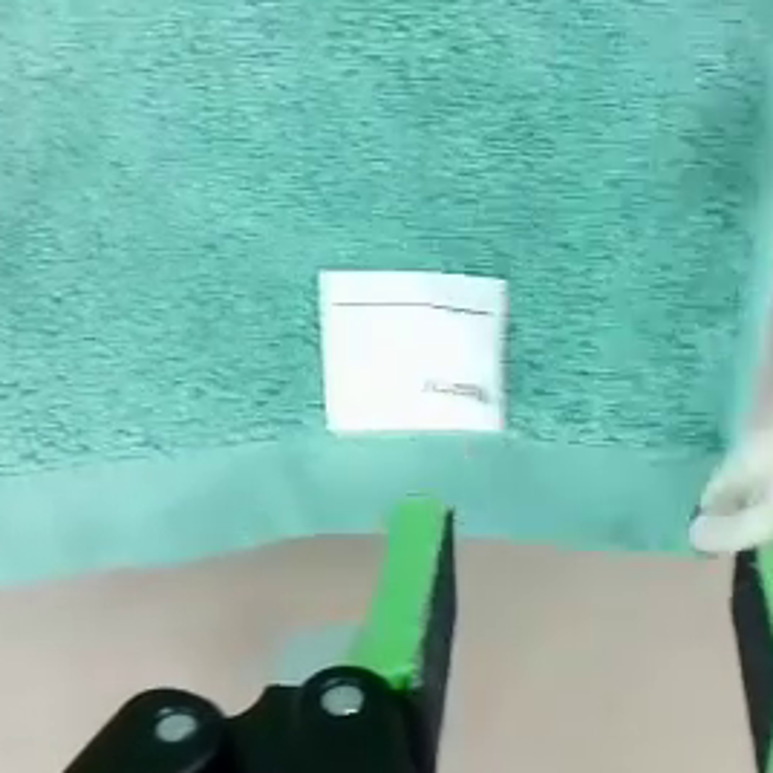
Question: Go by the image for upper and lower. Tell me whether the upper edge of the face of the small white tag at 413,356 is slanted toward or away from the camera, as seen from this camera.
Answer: Toward.

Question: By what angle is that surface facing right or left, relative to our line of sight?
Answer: Left by 3°.

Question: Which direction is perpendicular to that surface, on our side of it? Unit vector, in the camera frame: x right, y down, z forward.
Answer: [-0.07, 0.35, -0.93]

